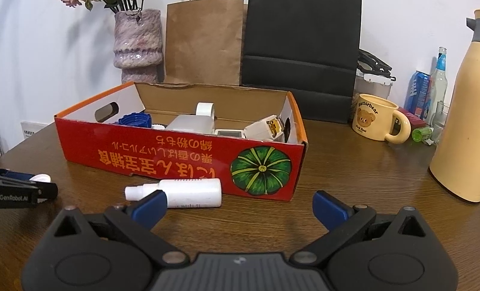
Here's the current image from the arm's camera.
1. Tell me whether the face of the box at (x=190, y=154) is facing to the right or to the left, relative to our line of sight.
Left
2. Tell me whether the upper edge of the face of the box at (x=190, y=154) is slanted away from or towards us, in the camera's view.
Towards
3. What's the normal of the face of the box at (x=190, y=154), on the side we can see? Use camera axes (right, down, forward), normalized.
[-0.13, 0.48, -0.86]
